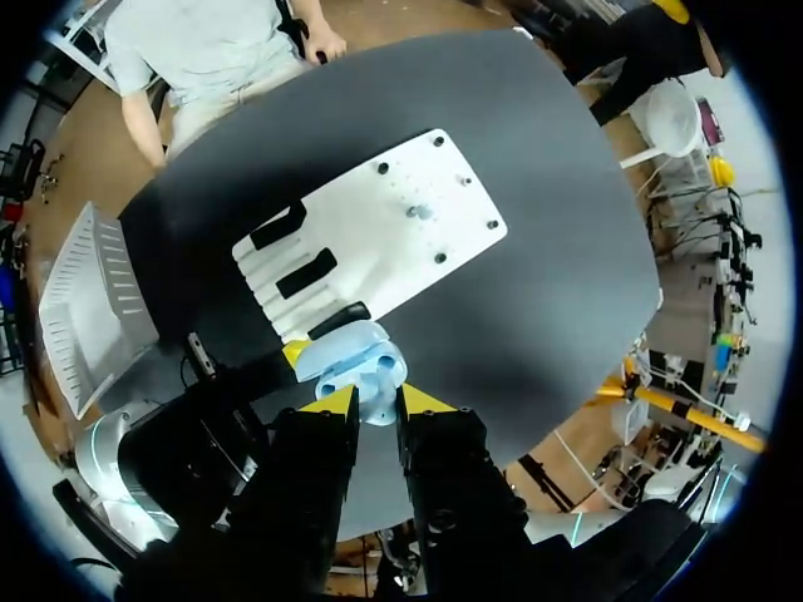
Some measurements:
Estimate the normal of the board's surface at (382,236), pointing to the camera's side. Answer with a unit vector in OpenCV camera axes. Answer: (0.16, 0.08, -0.98)
